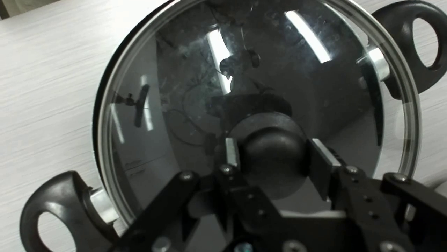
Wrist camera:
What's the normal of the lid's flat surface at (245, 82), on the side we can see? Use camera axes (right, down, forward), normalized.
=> x=0.02, y=0.16, z=-0.99
